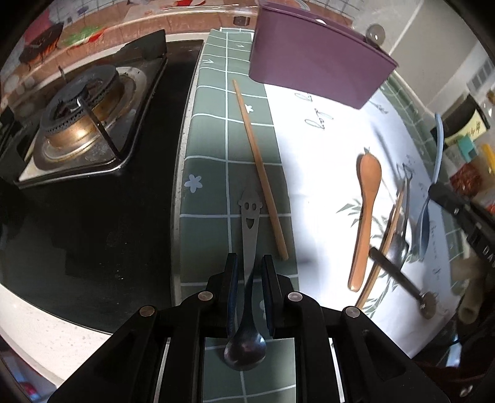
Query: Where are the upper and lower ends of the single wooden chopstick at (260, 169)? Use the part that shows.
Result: (233, 80) and (284, 260)
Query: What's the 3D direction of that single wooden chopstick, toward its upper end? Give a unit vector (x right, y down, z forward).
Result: (-0.21, -0.92, 0.33)
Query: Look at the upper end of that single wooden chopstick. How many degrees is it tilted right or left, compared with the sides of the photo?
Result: 16 degrees left
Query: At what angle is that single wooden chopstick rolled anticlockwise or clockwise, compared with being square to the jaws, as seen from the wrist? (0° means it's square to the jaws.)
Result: 15 degrees anticlockwise
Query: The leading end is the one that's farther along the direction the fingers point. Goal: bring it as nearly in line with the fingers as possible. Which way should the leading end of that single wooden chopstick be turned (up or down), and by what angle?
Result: turn it 57 degrees down
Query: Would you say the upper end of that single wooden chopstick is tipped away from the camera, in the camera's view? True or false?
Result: true
